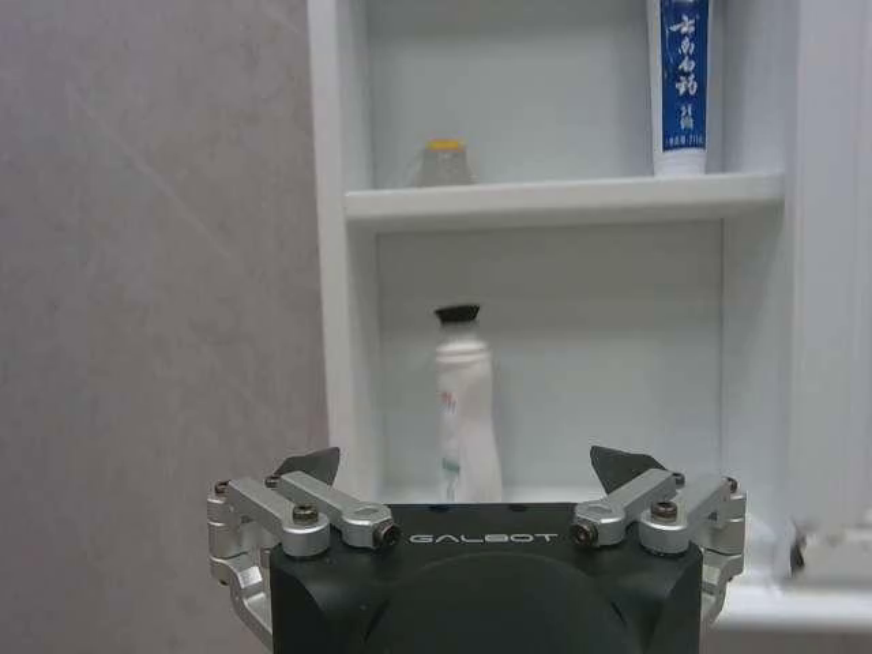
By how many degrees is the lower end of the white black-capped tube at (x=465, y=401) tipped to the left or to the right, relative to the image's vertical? 5 degrees right
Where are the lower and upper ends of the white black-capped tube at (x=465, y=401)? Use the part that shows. (x=475, y=503) and (x=456, y=304)
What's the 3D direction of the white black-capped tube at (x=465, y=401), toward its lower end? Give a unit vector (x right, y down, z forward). (0.09, 1.00, -0.01)
